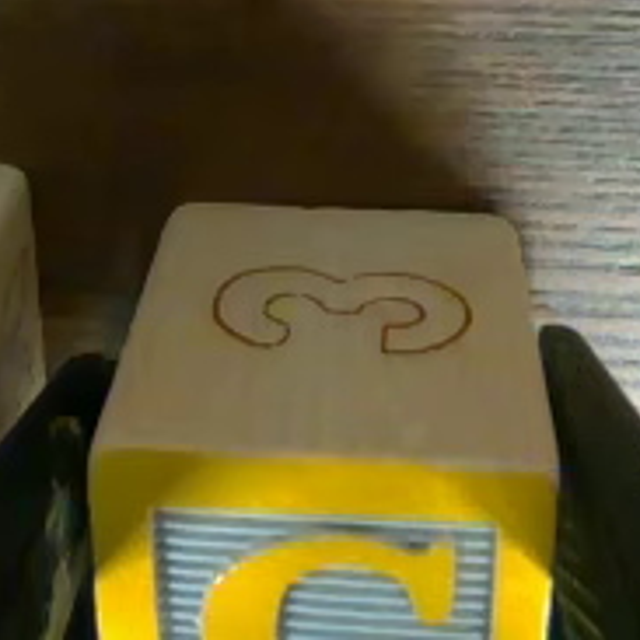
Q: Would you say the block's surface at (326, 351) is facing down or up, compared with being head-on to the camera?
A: Up.
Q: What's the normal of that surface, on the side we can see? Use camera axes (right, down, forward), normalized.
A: [0.02, -0.78, -0.63]
